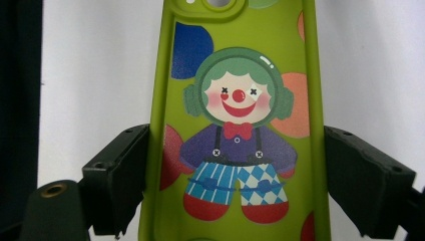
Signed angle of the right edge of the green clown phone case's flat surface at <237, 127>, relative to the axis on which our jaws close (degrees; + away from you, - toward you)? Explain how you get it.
Normal (right, down, forward): [-0.03, -0.20, -0.98]
Line between the fingertips: [1.00, 0.01, 0.01]
Result: -2
